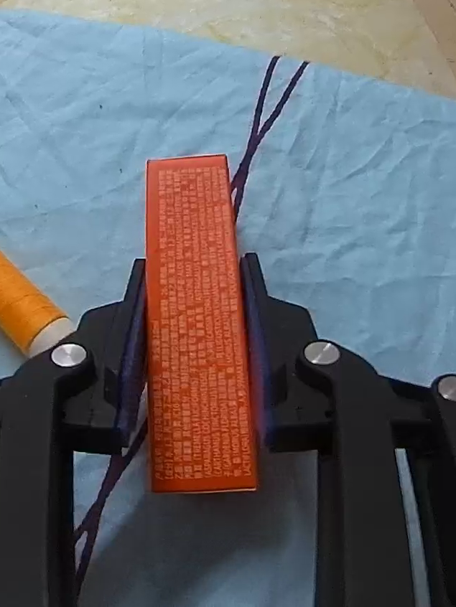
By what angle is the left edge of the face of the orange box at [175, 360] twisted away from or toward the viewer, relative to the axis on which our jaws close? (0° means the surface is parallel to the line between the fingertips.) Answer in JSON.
{"direction": "away", "degrees": 5}
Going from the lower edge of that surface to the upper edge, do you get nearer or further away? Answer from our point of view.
Further away
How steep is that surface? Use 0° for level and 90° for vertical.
0 degrees
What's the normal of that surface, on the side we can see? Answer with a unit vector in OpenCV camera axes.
x=-0.01, y=-0.32, z=-0.95
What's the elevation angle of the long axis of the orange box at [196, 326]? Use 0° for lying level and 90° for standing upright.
0 degrees
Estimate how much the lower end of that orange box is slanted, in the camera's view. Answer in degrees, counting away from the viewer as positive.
-19
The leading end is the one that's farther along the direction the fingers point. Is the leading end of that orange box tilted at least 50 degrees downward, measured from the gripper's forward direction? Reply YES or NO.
NO
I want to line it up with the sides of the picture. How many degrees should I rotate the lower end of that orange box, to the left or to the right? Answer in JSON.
{"turn": "left", "degrees": 3}
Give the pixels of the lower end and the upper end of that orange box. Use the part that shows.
[206, 493] and [187, 157]
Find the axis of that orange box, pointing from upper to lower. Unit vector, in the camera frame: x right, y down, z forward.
x=0.09, y=0.94, z=-0.32
